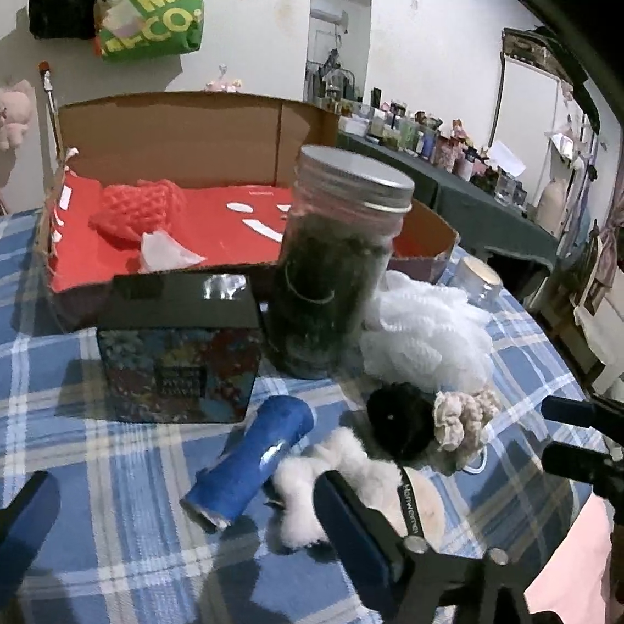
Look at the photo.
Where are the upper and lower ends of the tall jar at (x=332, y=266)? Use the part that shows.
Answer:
(x=362, y=155) and (x=293, y=375)
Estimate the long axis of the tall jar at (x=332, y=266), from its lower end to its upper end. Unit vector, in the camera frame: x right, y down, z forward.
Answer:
[0.27, -0.77, -0.58]
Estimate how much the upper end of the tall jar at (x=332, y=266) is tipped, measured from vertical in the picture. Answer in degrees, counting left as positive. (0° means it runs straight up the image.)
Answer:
-17
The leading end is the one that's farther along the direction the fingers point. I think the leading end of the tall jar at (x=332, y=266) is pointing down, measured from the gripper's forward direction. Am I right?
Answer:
Yes.
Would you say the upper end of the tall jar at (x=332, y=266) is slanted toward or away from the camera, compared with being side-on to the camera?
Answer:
Toward.
